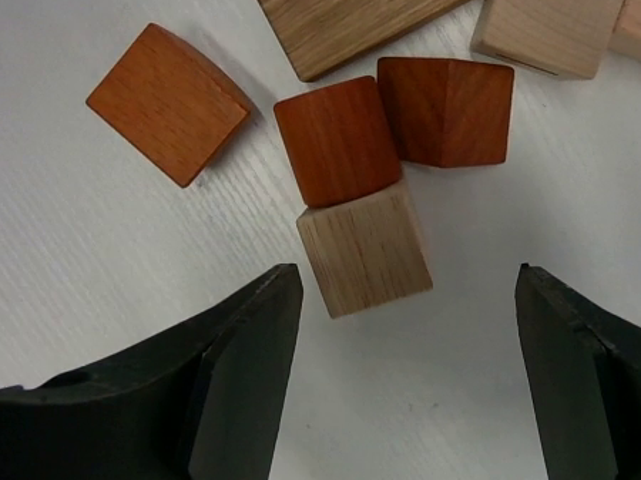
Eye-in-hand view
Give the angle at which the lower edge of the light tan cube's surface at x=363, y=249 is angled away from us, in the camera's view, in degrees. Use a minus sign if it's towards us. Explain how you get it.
Normal (right, down, forward): x=-0.17, y=0.26, z=-0.95
Result: 16
